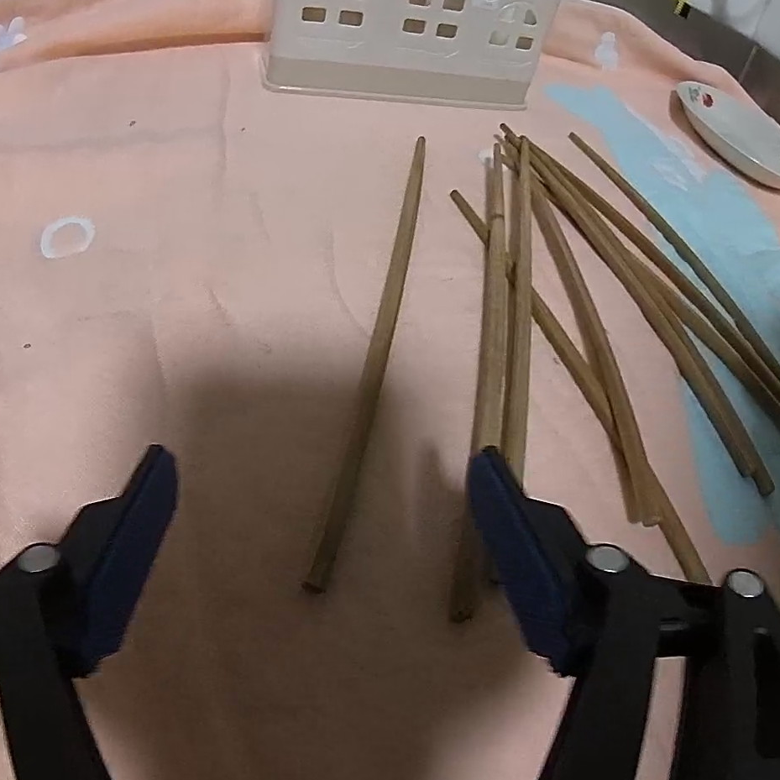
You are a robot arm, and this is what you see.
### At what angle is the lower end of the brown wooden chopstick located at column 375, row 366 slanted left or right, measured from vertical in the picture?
left by 13 deg

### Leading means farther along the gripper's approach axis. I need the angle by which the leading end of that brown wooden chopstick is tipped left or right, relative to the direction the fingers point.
right by 17 deg

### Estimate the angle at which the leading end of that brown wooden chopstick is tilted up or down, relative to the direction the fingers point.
up by 34 deg

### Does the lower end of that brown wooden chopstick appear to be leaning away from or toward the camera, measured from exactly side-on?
toward

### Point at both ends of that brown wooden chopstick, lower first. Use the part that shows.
column 317, row 592 and column 425, row 137

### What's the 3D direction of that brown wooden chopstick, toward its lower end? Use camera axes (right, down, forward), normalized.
[-0.17, 0.81, -0.56]

